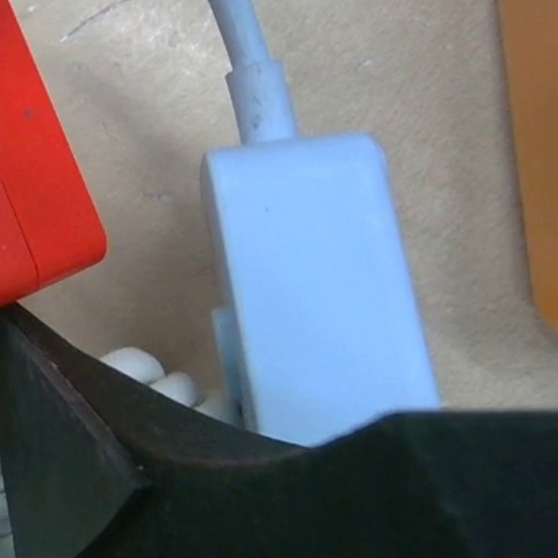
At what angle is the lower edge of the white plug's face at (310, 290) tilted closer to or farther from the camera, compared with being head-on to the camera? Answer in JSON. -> {"direction": "closer", "degrees": 7}
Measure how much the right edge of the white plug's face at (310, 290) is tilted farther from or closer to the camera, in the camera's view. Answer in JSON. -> {"direction": "farther", "degrees": 9}
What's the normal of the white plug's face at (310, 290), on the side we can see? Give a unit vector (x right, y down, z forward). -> x=0.13, y=-0.12, z=-0.98
